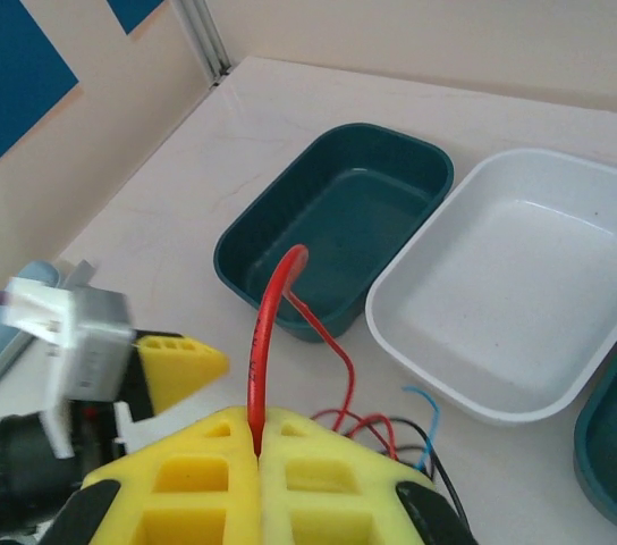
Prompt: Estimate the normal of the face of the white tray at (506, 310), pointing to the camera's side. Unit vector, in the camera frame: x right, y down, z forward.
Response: [-0.22, -0.52, -0.83]

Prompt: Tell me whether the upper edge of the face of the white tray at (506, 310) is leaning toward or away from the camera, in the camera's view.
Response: away

